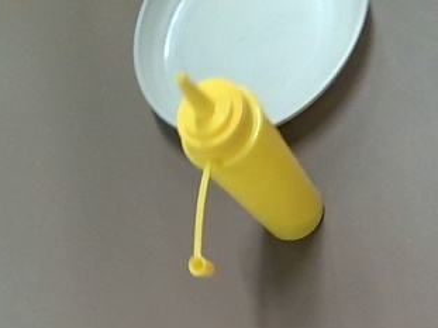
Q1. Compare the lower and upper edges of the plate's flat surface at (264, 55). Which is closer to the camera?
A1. The lower edge.

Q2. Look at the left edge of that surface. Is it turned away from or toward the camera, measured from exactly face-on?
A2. Away from the camera.

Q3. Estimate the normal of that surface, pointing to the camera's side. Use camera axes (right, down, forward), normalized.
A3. [-0.43, -0.41, -0.81]

